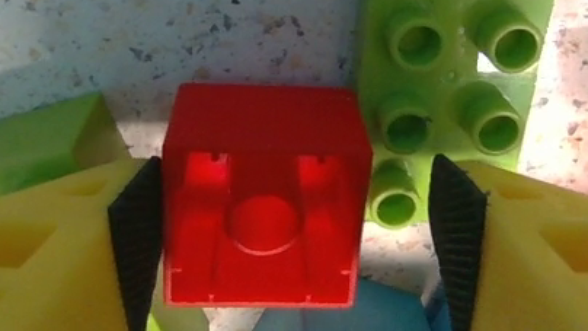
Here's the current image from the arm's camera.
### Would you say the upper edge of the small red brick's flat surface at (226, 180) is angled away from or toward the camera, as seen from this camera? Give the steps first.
Normal (right, down, forward): x=0.03, y=0.52, z=-0.85
Result: Toward

